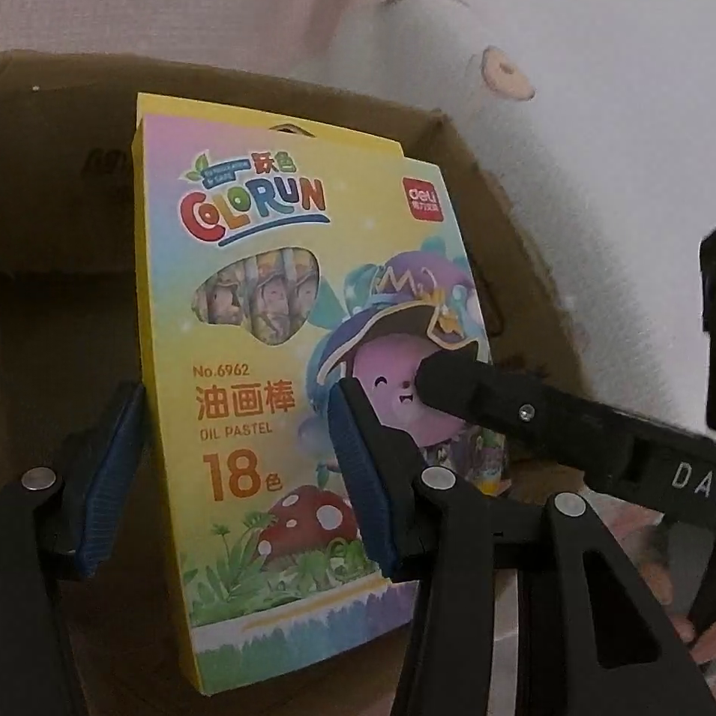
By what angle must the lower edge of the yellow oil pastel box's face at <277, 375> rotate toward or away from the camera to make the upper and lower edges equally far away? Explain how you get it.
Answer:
Normal (right, down, forward): (0.59, -0.19, -0.79)
Result: Turn it away from the camera by 9°.
